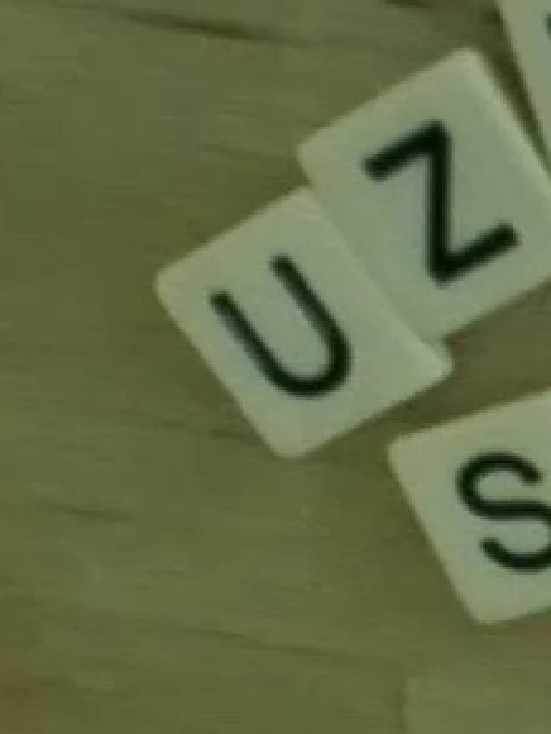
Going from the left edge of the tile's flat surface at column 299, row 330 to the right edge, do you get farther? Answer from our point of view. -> No
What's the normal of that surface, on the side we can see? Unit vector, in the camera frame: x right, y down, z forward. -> [-0.46, 0.27, -0.84]
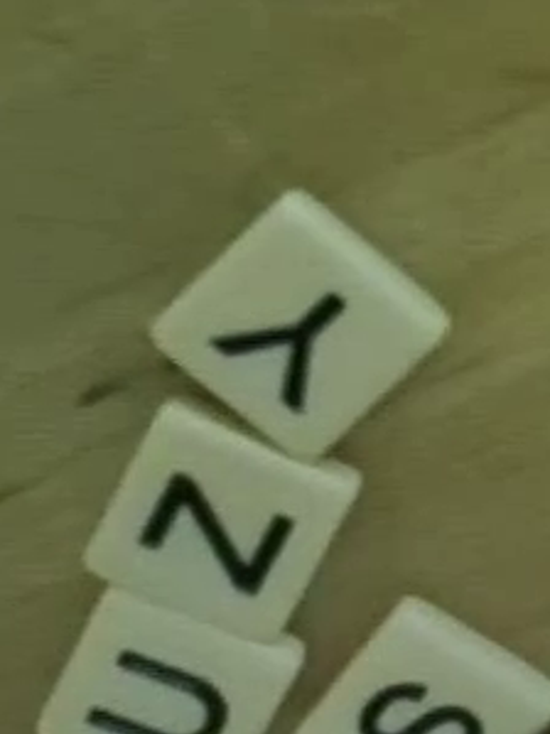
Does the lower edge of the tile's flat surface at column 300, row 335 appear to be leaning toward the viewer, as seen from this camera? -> No
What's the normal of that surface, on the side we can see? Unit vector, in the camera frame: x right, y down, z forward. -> [-0.24, 0.36, -0.90]
